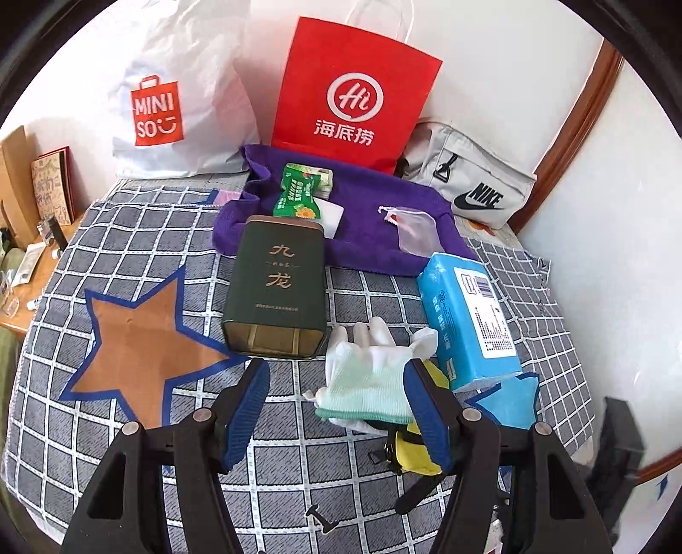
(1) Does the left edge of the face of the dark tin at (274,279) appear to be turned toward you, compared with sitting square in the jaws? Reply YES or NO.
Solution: YES
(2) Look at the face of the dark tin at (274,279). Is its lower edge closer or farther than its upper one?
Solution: Closer.
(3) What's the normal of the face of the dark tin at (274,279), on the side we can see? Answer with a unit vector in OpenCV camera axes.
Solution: (0.28, -0.61, -0.74)
